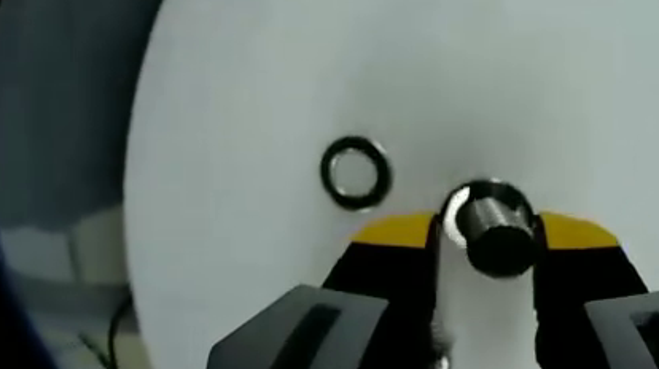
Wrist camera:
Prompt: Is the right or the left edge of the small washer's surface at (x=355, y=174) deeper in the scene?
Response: The left edge.

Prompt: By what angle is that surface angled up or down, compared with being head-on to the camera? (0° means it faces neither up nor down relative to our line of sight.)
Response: Down by 5°.

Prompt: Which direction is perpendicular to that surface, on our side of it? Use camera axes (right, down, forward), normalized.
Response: x=-0.35, y=0.10, z=-0.93

